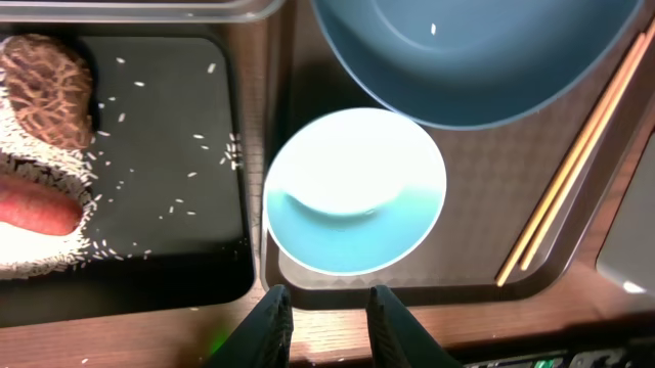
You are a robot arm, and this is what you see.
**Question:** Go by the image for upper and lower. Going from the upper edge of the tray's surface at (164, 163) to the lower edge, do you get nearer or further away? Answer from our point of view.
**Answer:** Further away

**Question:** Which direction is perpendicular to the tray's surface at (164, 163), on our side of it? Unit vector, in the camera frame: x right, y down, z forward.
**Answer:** x=0.17, y=0.42, z=-0.89

